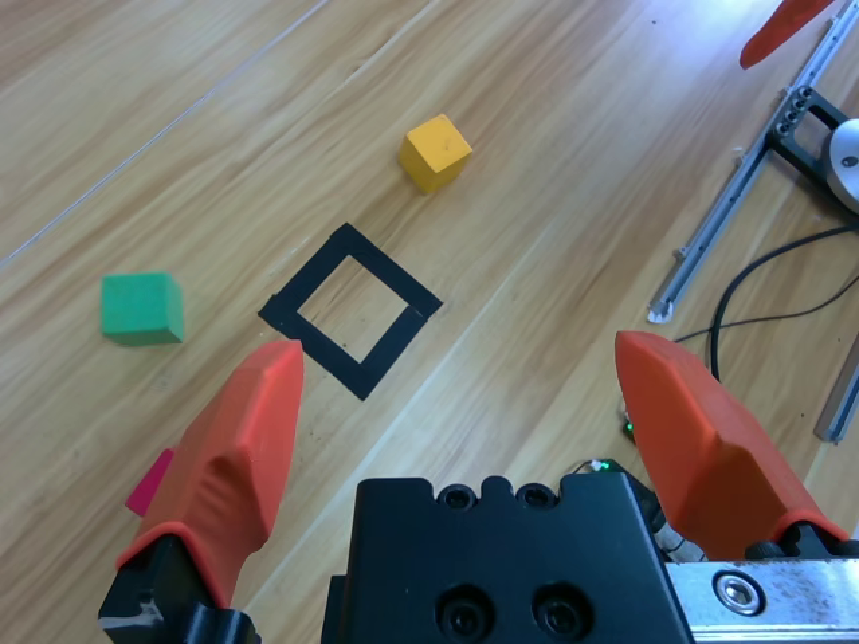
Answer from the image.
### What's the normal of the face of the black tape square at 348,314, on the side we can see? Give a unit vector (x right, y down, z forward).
[0.21, -0.24, -0.95]

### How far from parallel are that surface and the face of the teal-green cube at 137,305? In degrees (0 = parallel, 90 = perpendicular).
1°.

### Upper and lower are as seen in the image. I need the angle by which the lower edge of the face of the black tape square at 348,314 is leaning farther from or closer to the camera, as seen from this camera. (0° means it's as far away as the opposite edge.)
Closer by 15°.

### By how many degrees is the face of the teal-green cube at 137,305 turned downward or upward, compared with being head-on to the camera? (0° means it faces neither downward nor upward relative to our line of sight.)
Up by 16°.

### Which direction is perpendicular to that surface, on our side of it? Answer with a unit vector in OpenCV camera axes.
[0.19, -0.24, -0.95]

